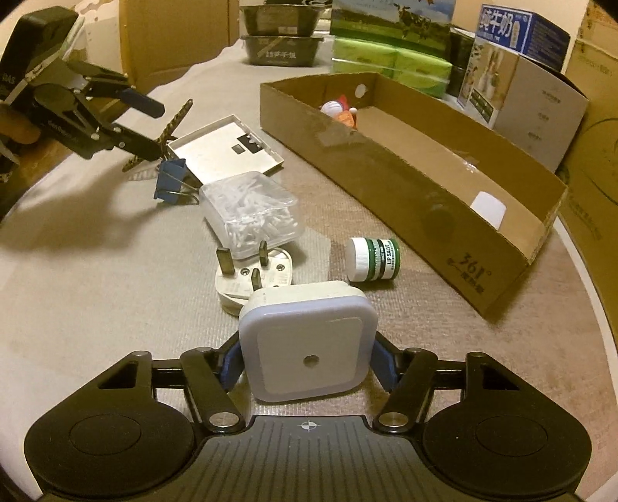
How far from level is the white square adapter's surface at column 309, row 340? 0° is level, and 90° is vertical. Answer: 65°
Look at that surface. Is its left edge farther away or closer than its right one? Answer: closer
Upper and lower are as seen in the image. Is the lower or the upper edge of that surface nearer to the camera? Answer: upper
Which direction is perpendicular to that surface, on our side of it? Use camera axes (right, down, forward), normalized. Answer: (0.17, 0.41, -0.89)
